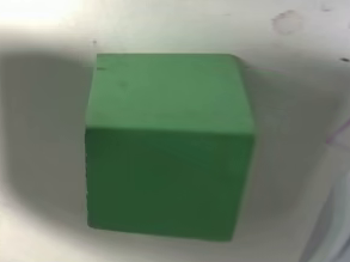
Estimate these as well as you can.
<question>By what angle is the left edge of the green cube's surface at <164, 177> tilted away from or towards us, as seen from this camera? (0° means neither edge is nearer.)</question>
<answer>2 degrees towards us</answer>
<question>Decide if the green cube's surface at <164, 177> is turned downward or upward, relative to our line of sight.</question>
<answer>downward</answer>
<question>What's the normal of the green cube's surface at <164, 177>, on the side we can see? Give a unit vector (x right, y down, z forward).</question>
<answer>(0.06, 0.55, -0.84)</answer>
